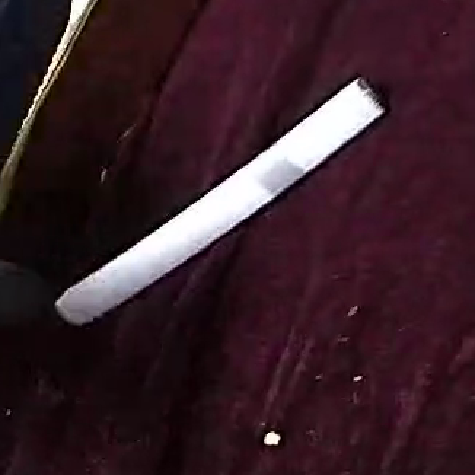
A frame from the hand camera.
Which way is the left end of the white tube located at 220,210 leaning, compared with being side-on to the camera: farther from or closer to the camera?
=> Farther.
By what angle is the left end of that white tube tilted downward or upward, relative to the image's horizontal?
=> Down by 36°.
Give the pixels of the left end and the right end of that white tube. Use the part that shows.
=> 60,317 and 375,92
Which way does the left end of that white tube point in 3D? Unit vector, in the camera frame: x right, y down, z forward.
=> x=-0.72, y=0.55, z=0.42
